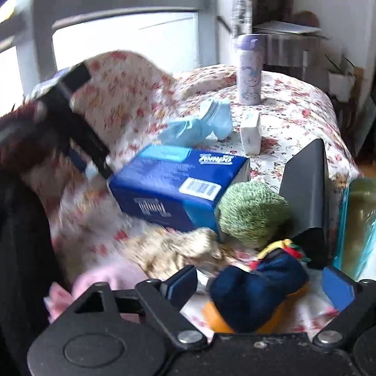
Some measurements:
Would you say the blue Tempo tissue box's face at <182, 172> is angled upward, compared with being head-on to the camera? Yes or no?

Yes.

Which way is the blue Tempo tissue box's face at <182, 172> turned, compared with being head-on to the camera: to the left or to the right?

Left.

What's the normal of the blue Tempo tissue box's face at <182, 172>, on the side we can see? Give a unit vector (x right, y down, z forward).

(-0.22, -0.75, -0.63)

